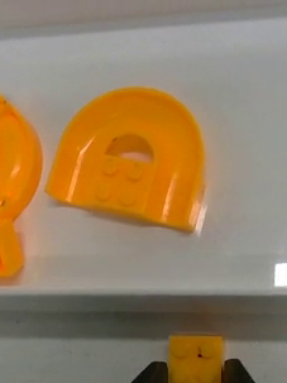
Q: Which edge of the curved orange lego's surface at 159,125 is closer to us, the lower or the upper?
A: the lower edge
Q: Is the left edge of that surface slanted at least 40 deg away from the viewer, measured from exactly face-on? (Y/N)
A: N
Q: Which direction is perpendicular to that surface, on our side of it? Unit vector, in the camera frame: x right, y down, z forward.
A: x=-0.29, y=-0.26, z=-0.92
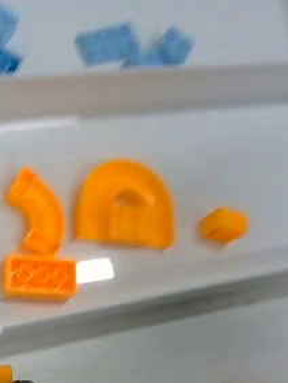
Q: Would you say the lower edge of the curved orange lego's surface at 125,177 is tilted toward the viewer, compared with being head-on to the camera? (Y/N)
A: Y
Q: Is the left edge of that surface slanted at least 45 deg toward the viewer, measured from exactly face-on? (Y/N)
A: N
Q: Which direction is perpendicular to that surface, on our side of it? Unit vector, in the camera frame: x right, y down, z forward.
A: x=0.47, y=-0.30, z=-0.83
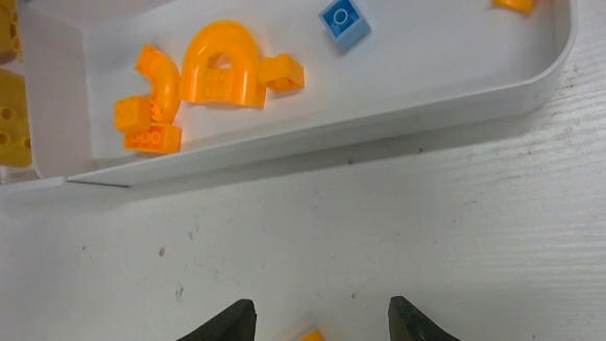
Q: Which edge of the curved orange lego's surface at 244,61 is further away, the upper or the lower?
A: the upper edge
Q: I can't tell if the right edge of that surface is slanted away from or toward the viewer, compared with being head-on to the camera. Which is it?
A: toward the viewer
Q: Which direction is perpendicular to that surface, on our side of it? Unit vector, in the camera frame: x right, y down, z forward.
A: x=-0.46, y=-0.09, z=-0.88
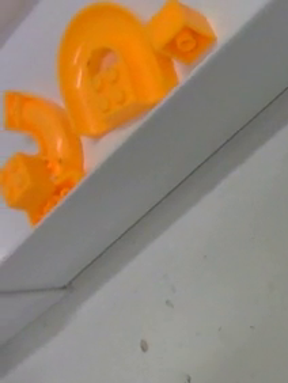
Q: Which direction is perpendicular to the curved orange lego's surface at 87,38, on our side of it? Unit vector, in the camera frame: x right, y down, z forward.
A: x=-0.72, y=-0.03, z=-0.69
